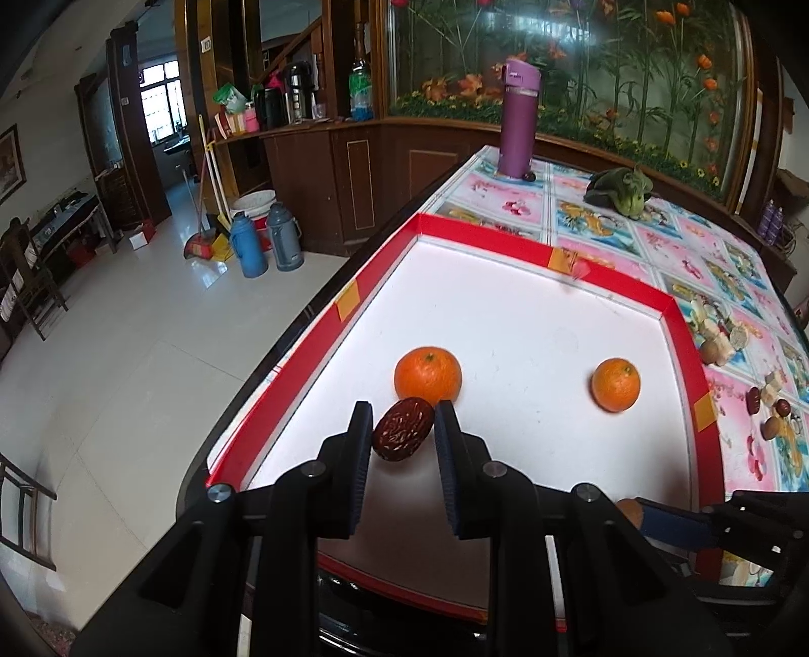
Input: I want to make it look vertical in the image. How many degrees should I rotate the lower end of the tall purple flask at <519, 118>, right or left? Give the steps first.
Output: Ends: lower <512, 179>; upper <522, 58>
Result: Turn it 5° right.
